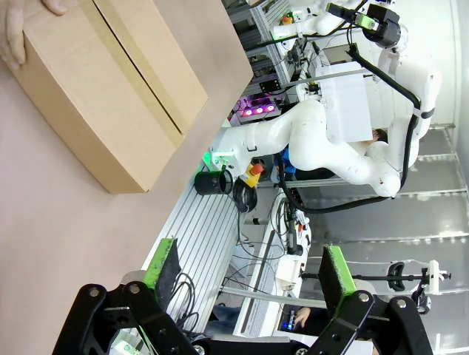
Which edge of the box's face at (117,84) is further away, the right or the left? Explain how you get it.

Normal (right, down, forward): (0.85, -0.06, -0.52)
Result: the right edge

